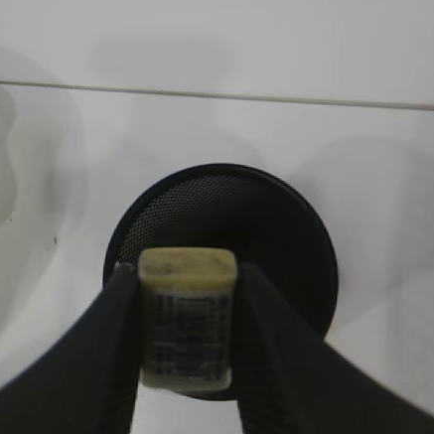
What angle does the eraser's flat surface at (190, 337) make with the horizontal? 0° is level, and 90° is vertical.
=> 38°
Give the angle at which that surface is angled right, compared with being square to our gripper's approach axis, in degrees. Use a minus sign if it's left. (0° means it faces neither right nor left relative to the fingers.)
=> -3
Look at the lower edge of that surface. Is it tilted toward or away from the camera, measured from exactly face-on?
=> away from the camera
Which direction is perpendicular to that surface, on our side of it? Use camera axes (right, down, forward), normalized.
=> (0.04, 0.34, -0.94)
